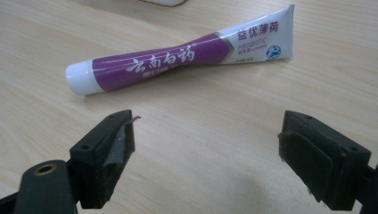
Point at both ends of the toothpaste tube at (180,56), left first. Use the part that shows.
(68,83) and (295,31)

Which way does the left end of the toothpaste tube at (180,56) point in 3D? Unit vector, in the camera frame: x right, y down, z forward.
x=-0.97, y=0.24, z=-0.06

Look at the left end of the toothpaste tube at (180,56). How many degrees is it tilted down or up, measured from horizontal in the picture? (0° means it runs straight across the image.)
13 deg down

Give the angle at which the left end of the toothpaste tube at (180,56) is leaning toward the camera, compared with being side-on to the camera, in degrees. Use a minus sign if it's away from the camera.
6

